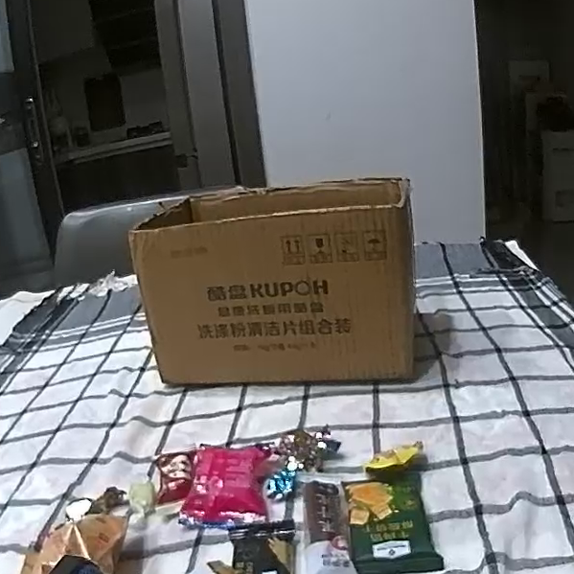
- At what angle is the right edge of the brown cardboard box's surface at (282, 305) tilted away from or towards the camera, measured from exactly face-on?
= 14° towards the camera
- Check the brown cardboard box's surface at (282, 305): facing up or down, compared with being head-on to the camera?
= Down
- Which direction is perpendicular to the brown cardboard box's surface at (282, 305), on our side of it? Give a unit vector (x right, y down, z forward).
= (-0.22, 0.35, -0.91)
